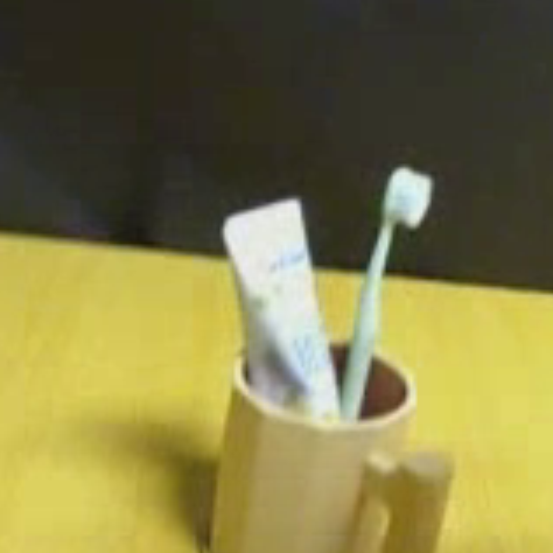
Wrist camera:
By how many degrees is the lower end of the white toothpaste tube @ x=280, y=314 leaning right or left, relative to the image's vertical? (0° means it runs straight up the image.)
12° right.
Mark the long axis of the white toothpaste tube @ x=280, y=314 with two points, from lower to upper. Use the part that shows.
x=303, y=423 and x=257, y=204
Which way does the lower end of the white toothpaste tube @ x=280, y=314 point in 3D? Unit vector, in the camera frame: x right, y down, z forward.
(0.18, 0.98, -0.01)
